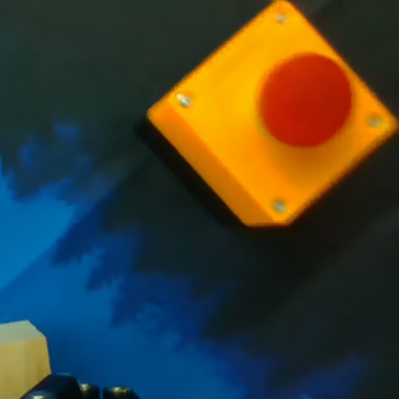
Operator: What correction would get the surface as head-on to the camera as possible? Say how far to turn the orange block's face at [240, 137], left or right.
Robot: Turn it 23° left.
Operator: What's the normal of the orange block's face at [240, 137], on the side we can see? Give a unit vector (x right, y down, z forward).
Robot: (0.33, -0.05, -0.94)
